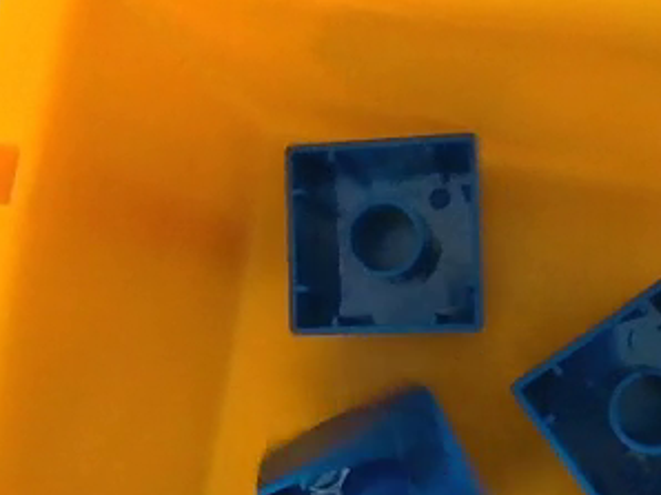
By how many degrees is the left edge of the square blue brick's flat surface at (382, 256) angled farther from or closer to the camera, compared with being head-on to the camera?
Farther from the camera by 9°
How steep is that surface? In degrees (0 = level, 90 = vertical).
5°
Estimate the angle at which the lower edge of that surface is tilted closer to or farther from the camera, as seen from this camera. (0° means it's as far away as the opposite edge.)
Closer to the camera by 2°
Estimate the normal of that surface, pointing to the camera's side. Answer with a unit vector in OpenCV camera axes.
(-0.22, -0.04, -0.98)
